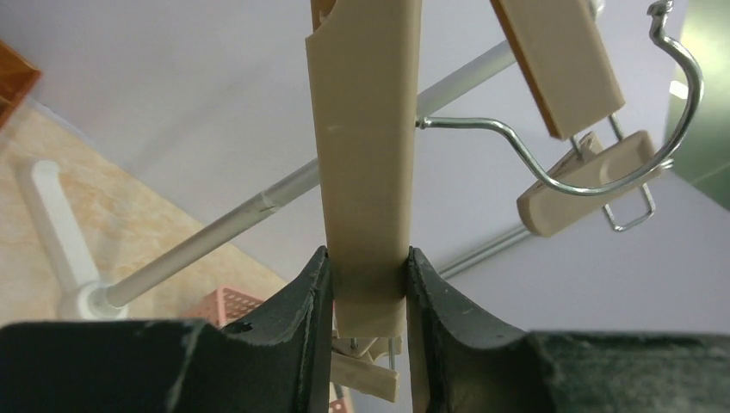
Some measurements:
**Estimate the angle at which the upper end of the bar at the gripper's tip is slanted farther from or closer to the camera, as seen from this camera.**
31° closer

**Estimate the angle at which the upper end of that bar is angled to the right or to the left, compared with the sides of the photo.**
2° left

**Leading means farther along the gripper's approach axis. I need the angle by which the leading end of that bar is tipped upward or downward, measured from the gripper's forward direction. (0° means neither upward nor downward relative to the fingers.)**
71° up

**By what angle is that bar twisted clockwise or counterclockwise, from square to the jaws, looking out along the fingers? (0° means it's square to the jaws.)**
1° CCW

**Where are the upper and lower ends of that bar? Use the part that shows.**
<358, 0> and <369, 337>

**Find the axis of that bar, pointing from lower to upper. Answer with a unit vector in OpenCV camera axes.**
[-0.03, -0.86, -0.51]

